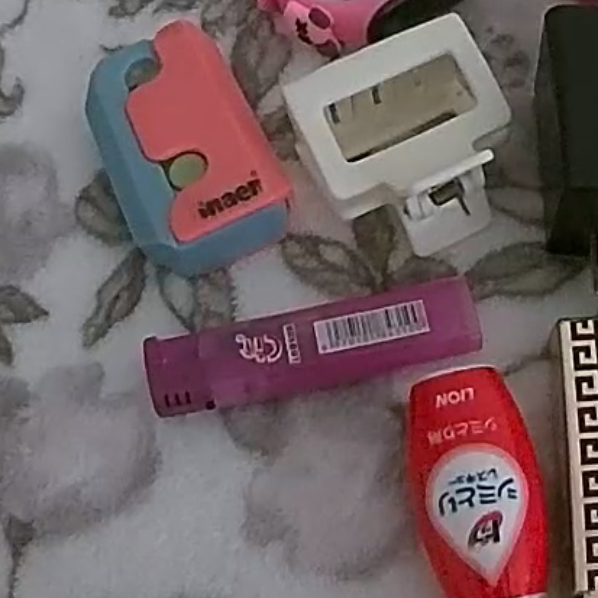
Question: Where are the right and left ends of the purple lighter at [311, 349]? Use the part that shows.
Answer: [474, 308] and [148, 387]

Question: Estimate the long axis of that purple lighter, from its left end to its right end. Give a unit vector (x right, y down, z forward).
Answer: [0.97, -0.24, -0.03]

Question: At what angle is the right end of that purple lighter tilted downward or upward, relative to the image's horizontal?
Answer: Upward by 14 degrees

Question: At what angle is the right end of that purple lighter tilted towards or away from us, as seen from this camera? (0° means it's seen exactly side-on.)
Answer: Towards us by 2 degrees

